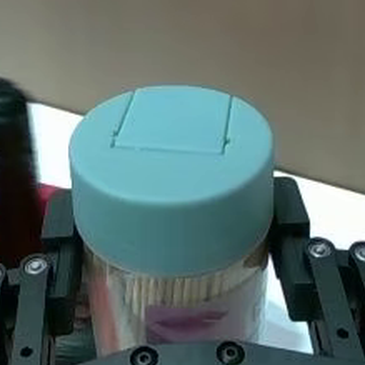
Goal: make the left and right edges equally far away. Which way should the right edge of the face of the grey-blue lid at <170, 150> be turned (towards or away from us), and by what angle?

turn it 2 deg away from us

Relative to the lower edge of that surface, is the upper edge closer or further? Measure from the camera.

further

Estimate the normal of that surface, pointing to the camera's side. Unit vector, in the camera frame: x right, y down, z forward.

x=-0.01, y=-0.79, z=-0.61

